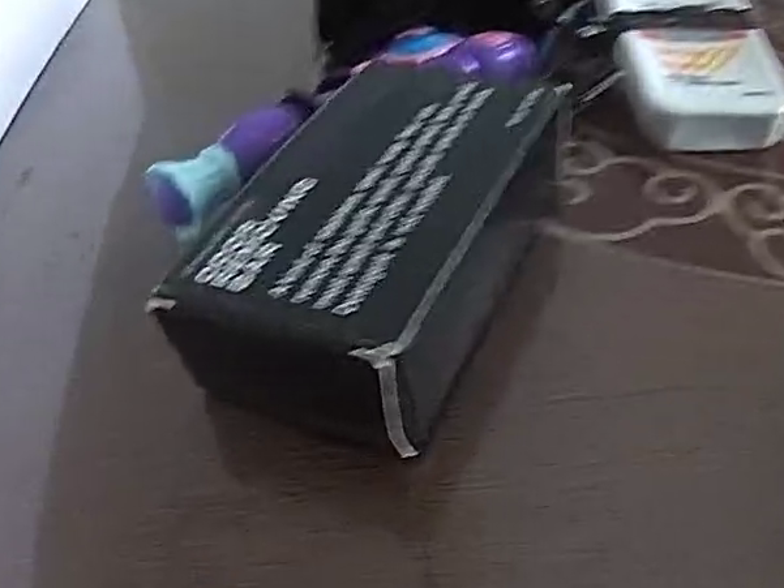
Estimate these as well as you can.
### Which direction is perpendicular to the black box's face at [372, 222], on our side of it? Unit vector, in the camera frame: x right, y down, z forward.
[-0.12, -0.71, -0.70]

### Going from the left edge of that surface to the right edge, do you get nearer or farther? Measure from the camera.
nearer

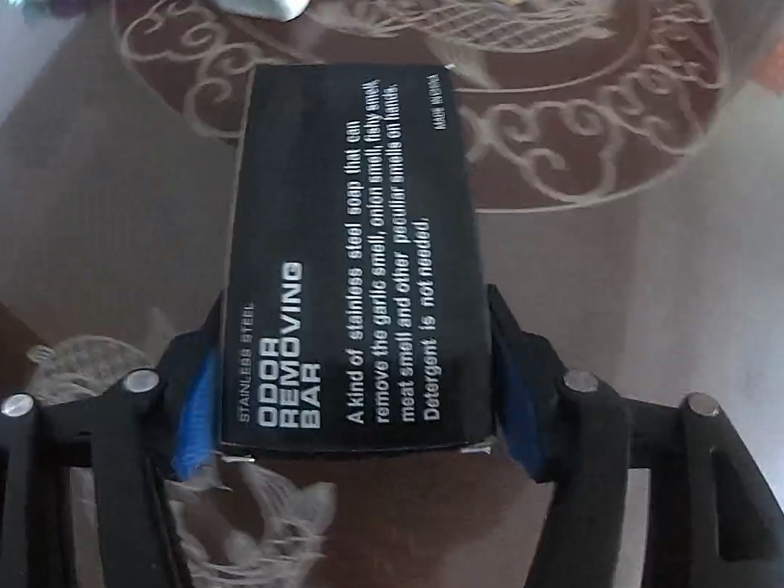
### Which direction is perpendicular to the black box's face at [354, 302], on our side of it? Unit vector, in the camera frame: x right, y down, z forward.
[0.08, -0.20, -0.98]

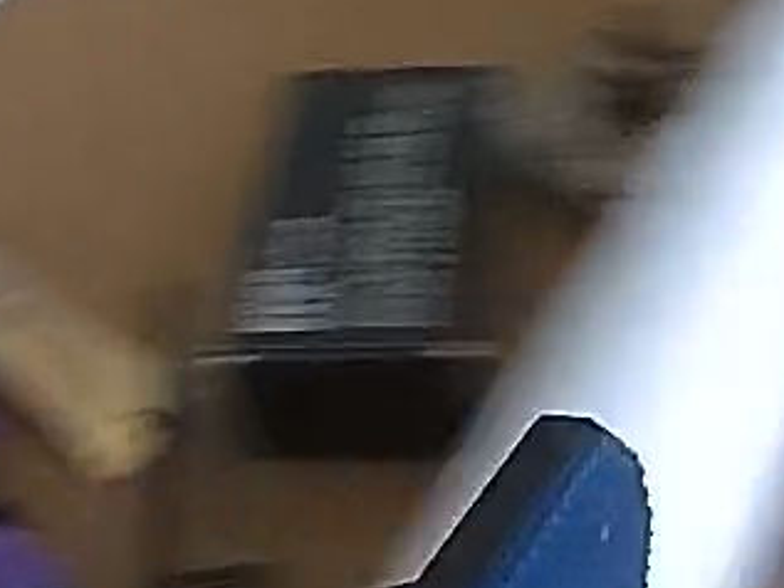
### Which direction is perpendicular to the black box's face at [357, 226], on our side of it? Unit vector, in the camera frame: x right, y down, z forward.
[-0.16, -0.73, -0.66]

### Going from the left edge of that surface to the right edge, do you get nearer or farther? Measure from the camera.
nearer

